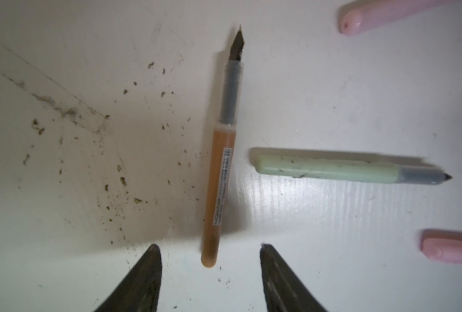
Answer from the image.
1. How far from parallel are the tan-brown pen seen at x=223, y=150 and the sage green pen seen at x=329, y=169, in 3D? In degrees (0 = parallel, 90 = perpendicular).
87 degrees
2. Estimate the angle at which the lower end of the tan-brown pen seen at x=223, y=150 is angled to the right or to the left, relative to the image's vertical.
8 degrees left
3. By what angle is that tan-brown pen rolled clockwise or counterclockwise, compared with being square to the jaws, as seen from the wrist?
8 degrees CW
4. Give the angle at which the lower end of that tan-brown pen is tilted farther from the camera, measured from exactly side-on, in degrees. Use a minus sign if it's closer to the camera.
15
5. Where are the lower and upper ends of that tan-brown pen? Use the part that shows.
x=206, y=267 and x=240, y=28
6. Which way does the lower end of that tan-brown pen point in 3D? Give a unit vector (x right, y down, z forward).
[-0.15, 0.97, 0.21]
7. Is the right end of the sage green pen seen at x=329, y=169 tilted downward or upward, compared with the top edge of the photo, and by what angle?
4 degrees down
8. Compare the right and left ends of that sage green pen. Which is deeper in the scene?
Right
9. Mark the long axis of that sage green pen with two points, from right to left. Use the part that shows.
x=452, y=178 and x=255, y=164
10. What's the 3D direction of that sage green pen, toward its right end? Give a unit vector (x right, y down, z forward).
[0.99, 0.07, 0.15]
